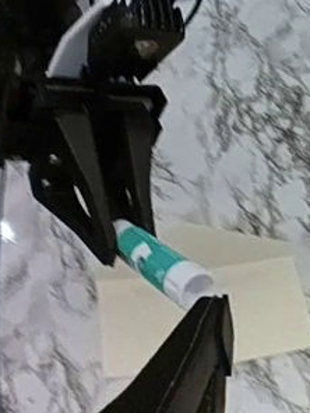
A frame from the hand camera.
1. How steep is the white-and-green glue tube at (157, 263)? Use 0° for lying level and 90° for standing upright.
26 degrees
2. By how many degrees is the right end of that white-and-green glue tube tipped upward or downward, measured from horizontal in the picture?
down by 38 degrees
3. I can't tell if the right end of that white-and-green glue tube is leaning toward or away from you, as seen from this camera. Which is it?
toward
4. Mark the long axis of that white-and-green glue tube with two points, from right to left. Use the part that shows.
(204, 298) and (111, 225)
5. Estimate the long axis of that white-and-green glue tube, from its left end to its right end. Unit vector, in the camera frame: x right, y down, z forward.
x=0.49, y=0.31, z=-0.82
